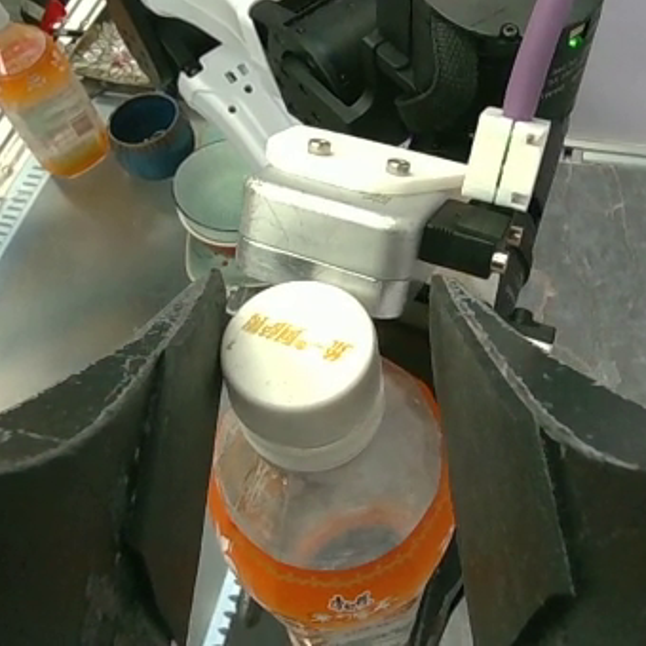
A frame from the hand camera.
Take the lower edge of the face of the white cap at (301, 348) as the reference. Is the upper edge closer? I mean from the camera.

no

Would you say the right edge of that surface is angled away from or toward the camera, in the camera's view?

toward

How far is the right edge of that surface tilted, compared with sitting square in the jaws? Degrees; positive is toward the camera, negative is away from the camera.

5

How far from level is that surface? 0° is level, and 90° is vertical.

5°

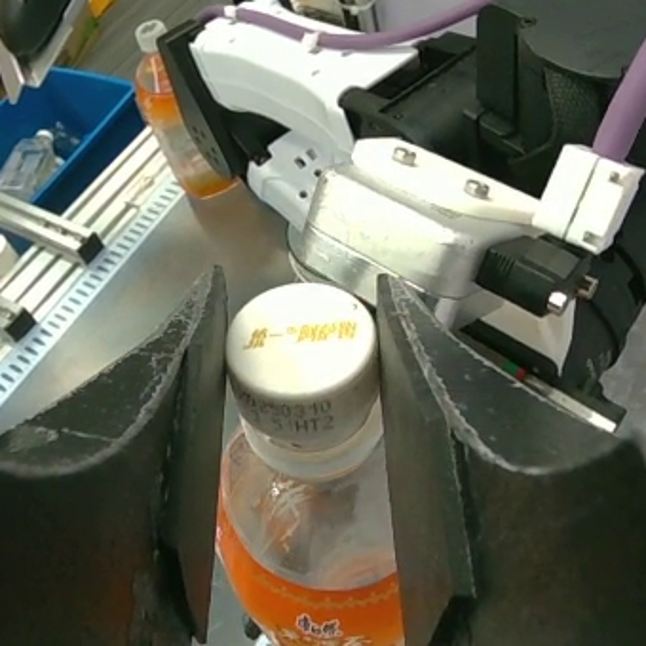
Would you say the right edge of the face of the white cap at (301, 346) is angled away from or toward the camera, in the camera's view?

toward

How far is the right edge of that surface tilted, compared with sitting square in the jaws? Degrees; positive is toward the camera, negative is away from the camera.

7

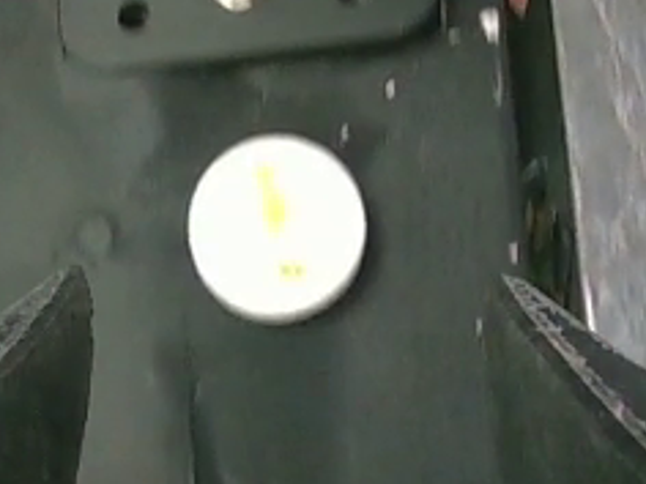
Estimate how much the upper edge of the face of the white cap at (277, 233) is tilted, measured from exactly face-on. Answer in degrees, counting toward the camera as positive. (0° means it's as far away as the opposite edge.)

-5

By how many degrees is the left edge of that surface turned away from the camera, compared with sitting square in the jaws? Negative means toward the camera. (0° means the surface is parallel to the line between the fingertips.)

10

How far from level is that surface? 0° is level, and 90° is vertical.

1°

